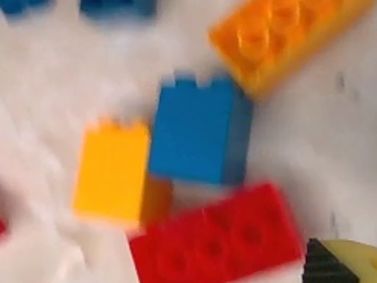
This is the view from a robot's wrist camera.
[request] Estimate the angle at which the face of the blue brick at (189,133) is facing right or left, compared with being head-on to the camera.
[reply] left by 21°
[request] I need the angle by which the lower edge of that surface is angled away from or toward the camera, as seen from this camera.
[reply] toward the camera by 11°
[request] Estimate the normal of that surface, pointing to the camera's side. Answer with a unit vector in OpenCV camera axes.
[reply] x=-0.35, y=-0.17, z=-0.92
